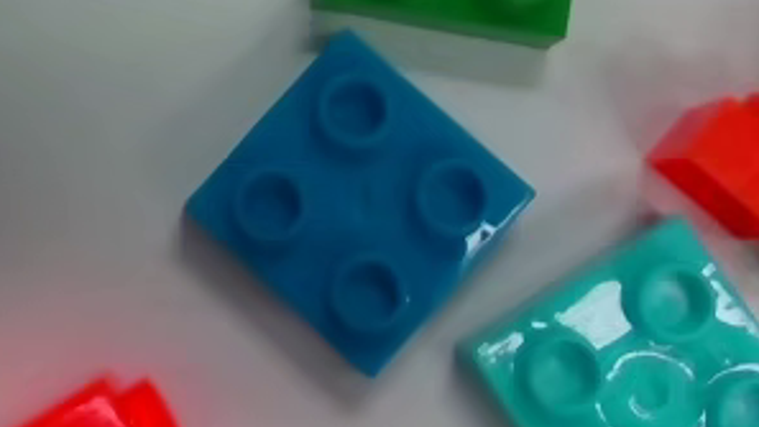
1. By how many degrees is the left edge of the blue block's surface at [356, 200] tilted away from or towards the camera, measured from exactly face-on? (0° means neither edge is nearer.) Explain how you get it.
Normal (right, down, forward): (0.10, 0.01, -1.00)
Result: Towards the camera by 5 degrees
